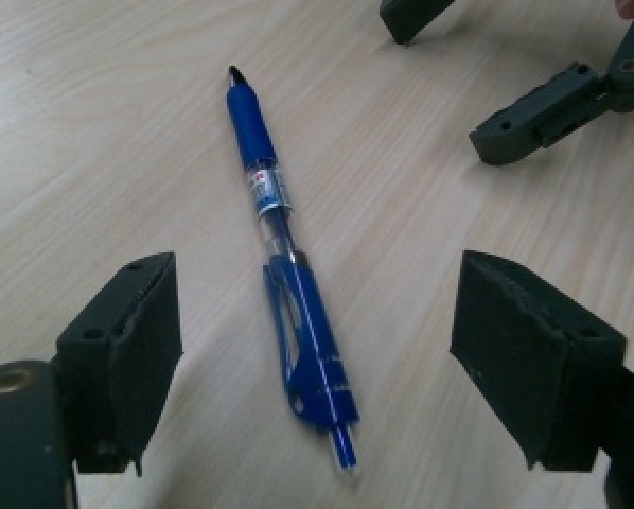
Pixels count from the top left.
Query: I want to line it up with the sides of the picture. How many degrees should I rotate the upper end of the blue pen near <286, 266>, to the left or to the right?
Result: turn it 14° right
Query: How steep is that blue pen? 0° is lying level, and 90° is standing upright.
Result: 0°
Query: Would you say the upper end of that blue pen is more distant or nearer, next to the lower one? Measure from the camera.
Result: more distant
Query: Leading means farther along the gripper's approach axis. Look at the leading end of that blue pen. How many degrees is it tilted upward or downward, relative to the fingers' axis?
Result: 42° up
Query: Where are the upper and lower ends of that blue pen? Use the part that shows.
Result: <235, 65> and <339, 473>
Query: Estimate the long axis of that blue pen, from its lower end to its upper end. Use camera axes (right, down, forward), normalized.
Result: [-0.25, -0.84, 0.48]
